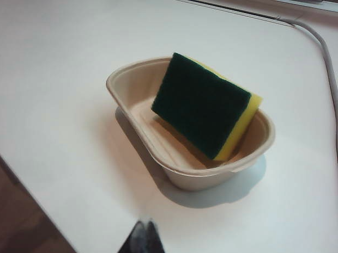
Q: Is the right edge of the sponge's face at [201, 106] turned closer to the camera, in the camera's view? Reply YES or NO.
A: YES
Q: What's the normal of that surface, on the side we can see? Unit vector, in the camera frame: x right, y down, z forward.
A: (-0.66, -0.05, -0.75)
